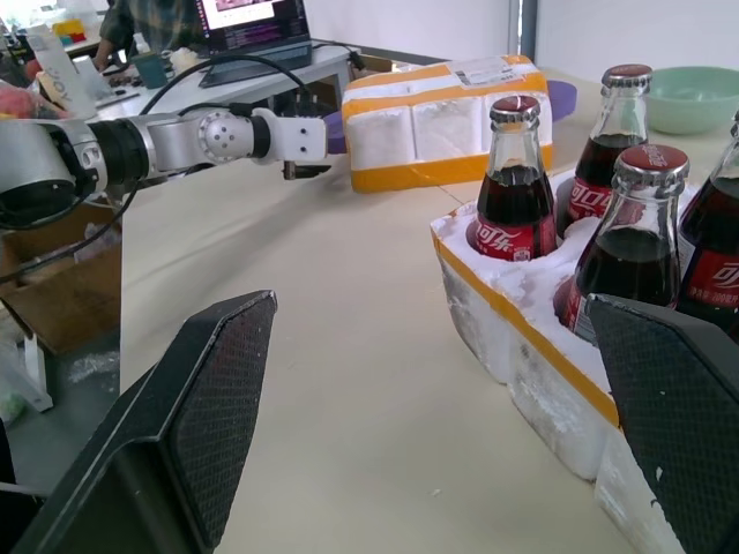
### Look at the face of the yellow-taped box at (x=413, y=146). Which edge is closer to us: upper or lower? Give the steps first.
Normal (right, down, forward): x=-0.02, y=0.52, z=-0.86
Result: the upper edge

